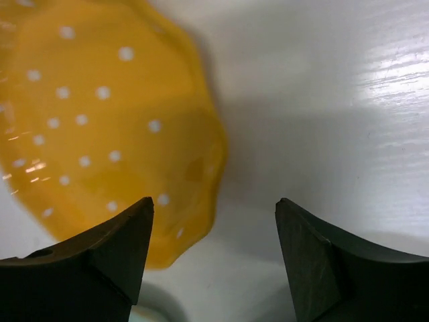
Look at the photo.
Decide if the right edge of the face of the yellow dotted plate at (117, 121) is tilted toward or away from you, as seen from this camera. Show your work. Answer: Normal (right, down, forward): (-0.35, 0.30, -0.89)
Result: Toward me
